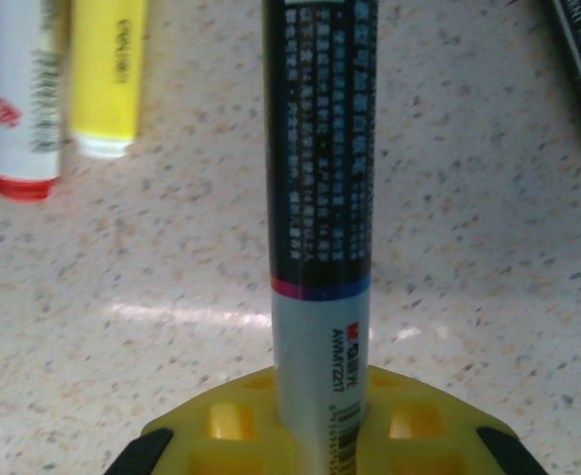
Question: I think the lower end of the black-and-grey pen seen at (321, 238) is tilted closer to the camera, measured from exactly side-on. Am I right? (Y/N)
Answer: N

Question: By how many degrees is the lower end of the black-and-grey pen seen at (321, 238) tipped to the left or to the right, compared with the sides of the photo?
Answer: 0 degrees

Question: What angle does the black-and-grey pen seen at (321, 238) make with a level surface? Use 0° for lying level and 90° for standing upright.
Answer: 3 degrees

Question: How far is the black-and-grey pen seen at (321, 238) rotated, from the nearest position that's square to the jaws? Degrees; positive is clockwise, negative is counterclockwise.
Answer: 0

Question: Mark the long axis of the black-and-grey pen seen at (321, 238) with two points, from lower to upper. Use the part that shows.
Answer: (322, 474) and (319, 0)

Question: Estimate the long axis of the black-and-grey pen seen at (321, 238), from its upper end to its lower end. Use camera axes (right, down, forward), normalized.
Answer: x=0.03, y=0.97, z=0.24

